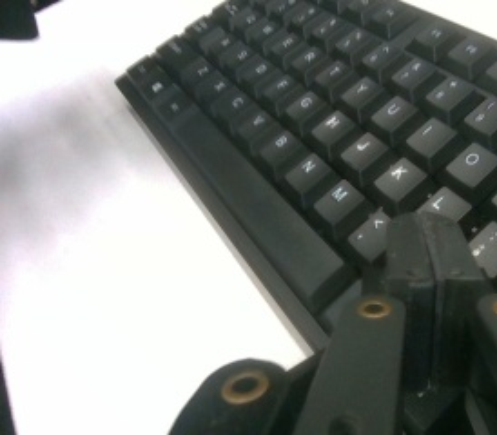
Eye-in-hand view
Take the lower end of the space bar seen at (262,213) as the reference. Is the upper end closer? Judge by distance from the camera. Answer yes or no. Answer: no
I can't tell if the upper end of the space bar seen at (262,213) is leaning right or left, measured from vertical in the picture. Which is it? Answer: left
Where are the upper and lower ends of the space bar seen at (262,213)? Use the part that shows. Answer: (184,119) and (333,297)
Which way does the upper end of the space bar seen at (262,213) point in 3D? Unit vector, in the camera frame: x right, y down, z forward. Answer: (-0.43, -0.57, 0.71)
